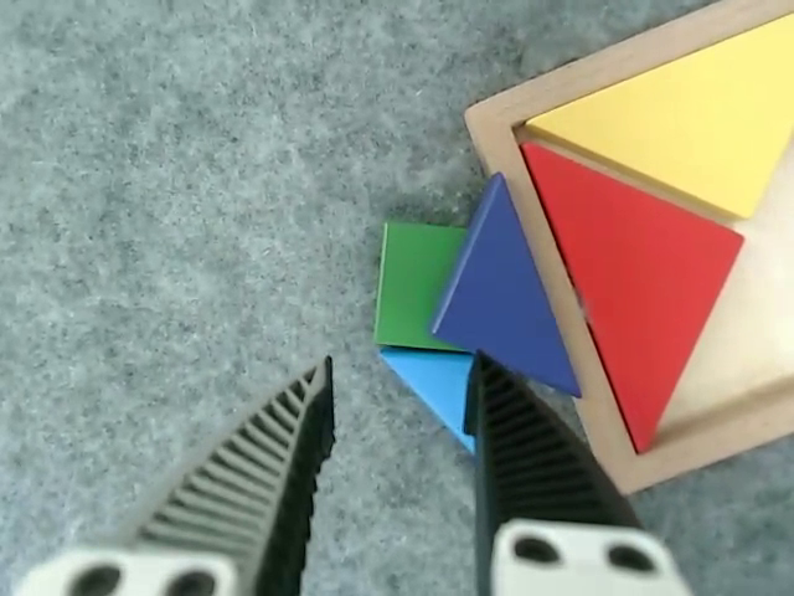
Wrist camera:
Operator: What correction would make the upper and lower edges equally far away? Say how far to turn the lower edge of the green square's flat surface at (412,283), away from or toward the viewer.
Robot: Turn it 6 degrees away from the viewer.
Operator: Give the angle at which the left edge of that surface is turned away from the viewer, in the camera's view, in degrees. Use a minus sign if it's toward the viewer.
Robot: -7
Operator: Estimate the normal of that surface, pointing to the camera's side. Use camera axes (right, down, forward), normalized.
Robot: (0.09, -0.07, -0.99)
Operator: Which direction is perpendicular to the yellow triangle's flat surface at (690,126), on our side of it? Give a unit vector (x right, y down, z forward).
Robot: (-0.10, 0.13, -0.99)
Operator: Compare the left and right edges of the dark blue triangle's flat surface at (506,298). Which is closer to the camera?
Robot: Left.
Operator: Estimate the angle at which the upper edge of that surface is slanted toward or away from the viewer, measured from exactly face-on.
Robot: 1 degree toward.
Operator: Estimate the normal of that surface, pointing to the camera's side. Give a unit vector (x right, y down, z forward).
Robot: (0.11, 0.01, -0.99)
